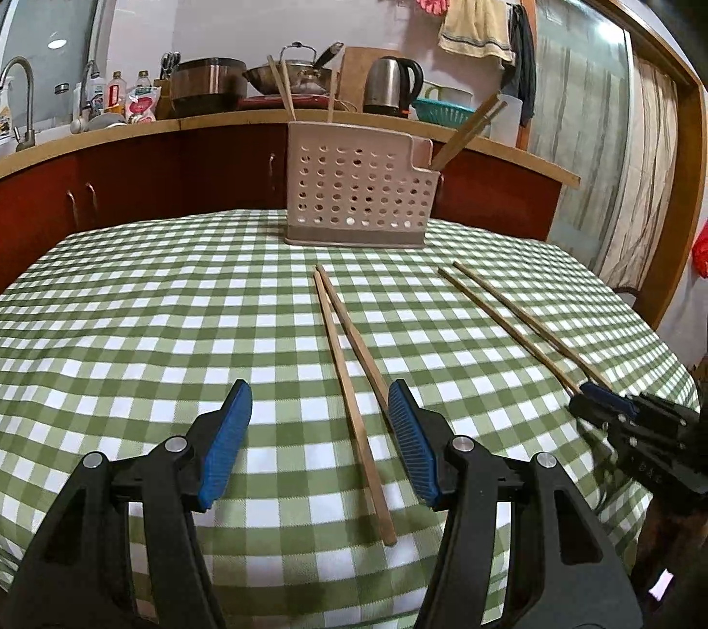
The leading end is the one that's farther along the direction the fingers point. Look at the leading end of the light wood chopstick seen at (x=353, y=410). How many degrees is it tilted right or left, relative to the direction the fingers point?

Left by 9°

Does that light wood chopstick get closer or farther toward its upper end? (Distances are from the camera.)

Farther

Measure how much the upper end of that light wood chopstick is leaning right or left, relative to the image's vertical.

Left by 16°

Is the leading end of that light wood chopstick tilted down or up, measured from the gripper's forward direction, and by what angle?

Up by 21°

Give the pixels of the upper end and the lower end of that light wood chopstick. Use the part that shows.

(x=314, y=271) and (x=391, y=545)

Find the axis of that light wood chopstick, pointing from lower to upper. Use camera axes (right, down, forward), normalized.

x=-0.24, y=-0.60, z=0.77

